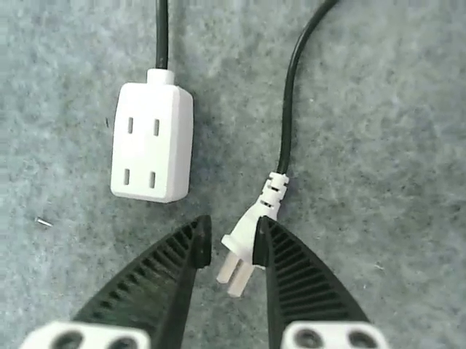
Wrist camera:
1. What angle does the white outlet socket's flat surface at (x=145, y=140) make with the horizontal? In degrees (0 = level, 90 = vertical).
1°
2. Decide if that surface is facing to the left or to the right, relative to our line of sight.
to the left
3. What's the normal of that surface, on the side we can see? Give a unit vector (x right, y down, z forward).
[-0.27, 0.04, -0.96]
